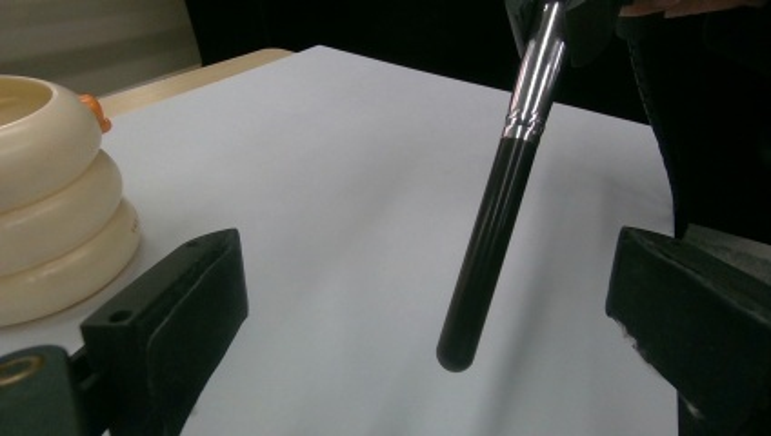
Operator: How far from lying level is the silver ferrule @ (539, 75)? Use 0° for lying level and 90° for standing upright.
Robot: 45 degrees
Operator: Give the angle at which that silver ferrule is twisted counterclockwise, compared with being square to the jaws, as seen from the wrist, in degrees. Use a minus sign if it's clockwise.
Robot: -18
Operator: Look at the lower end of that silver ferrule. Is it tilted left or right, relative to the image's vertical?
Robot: left
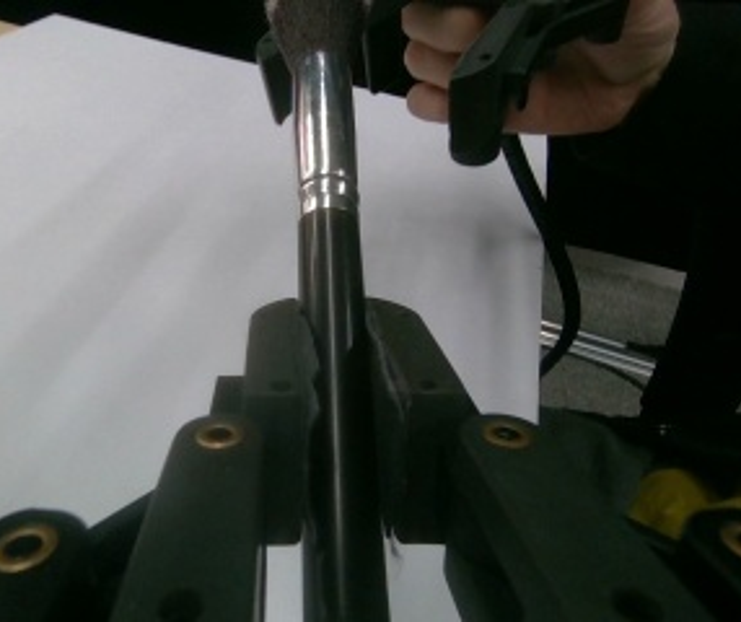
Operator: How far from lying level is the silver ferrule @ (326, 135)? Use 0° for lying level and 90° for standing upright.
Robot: 20 degrees
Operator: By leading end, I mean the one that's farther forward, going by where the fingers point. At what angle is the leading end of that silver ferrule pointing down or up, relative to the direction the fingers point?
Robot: 45 degrees up
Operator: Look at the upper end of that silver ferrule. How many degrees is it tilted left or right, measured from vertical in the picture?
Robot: 4 degrees left
